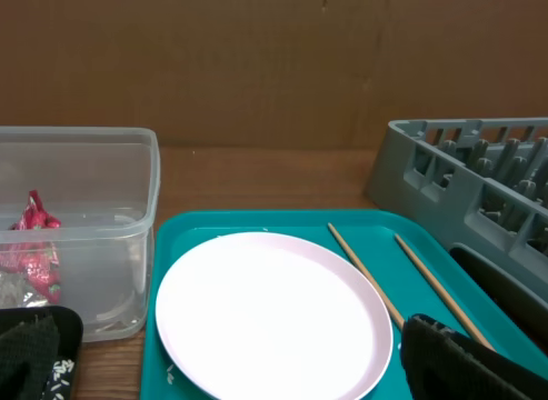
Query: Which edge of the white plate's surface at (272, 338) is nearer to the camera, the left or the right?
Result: Left
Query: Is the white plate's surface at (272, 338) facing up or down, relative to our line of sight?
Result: Up
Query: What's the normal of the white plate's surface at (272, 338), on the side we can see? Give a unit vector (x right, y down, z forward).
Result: x=0.14, y=-0.85, z=-0.51
